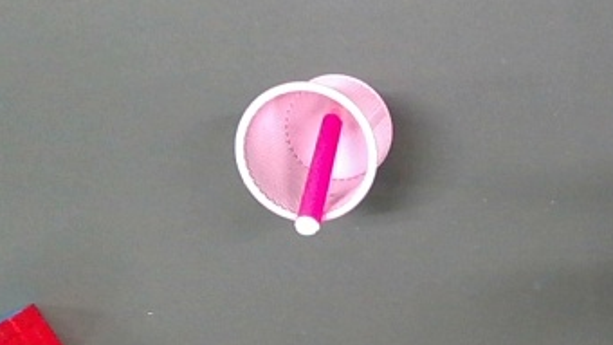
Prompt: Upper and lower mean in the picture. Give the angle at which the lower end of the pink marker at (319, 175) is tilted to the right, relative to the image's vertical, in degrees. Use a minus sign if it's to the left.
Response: -14

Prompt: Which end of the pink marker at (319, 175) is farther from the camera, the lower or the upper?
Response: Upper

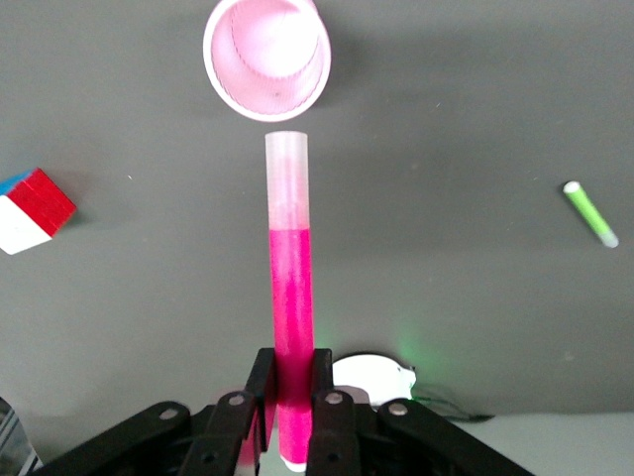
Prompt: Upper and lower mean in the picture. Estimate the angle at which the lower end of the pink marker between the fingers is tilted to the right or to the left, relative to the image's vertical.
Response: 1 degree right

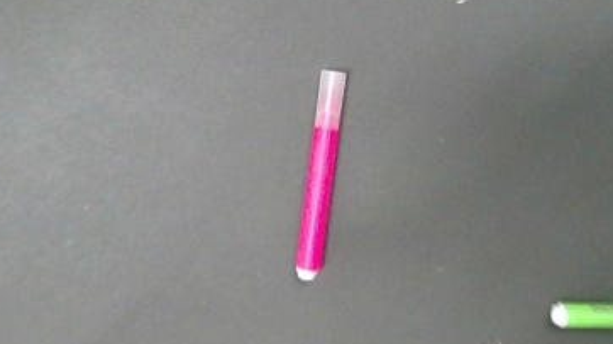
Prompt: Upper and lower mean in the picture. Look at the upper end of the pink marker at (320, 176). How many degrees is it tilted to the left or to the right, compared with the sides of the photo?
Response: 8 degrees right

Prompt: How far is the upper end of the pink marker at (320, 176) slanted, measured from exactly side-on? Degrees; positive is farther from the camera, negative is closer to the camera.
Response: -7

